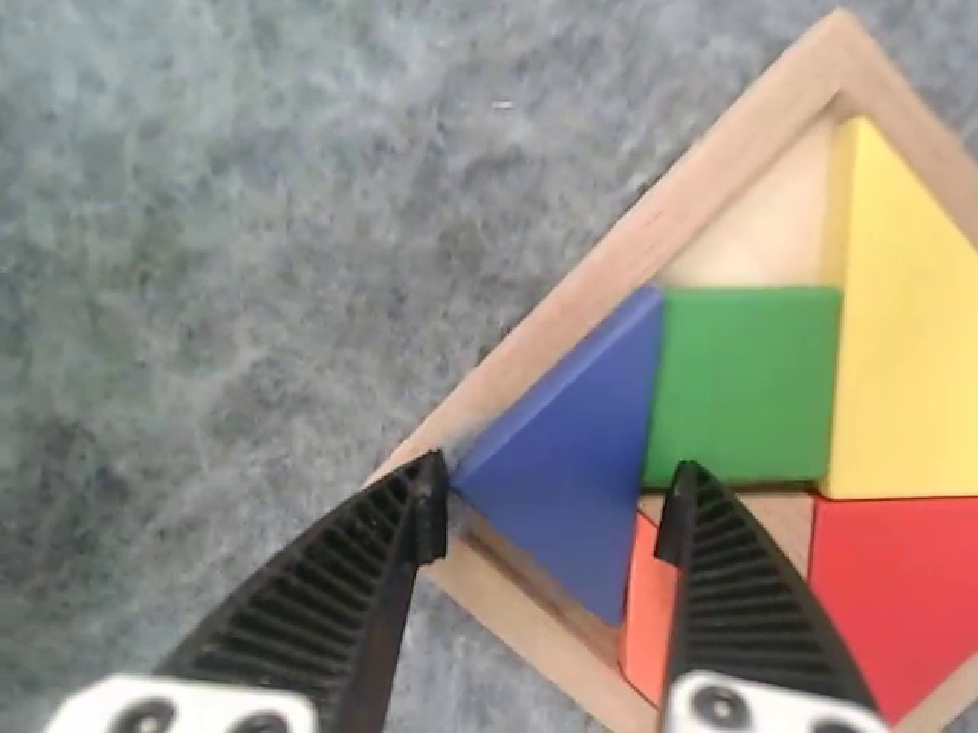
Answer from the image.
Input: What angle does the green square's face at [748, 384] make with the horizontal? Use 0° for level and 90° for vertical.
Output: 1 degree
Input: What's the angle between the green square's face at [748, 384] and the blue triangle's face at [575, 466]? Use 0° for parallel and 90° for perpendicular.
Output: 1 degree
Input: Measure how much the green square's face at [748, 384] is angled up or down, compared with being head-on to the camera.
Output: down by 12 degrees
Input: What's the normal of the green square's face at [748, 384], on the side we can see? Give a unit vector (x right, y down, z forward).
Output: x=0.06, y=0.18, z=-0.98
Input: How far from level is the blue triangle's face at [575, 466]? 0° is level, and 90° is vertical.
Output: 1 degree
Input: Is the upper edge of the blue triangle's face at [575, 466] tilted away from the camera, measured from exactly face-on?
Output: nope
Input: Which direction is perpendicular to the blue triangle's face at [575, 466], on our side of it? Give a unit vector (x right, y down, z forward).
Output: x=0.06, y=0.19, z=-0.98
